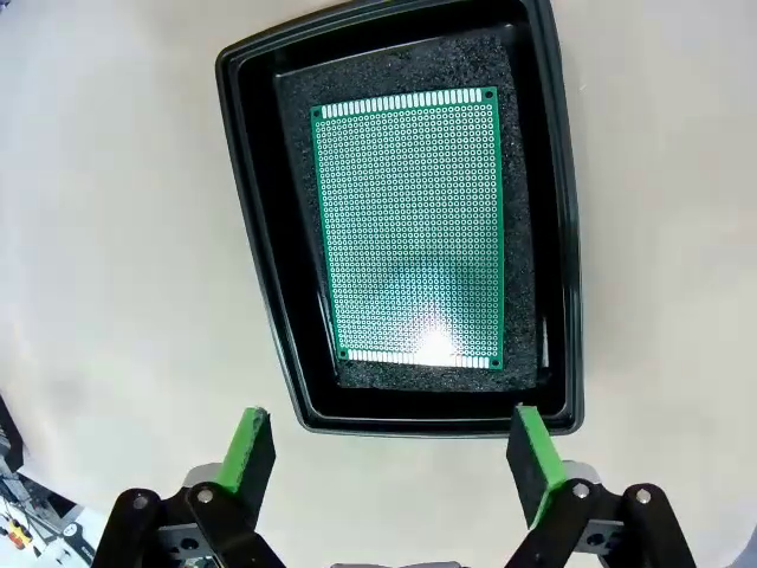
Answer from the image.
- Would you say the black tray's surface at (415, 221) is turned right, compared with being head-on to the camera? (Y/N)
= N
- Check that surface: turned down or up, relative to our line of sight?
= down
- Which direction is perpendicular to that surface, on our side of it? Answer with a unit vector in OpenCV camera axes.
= (-0.29, 0.31, -0.91)
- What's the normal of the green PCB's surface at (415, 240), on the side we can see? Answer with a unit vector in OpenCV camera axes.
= (-0.29, 0.31, -0.91)
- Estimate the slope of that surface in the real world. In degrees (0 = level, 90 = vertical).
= 0°
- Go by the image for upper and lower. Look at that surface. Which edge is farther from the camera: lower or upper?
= lower
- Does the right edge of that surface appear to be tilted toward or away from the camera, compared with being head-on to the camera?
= toward
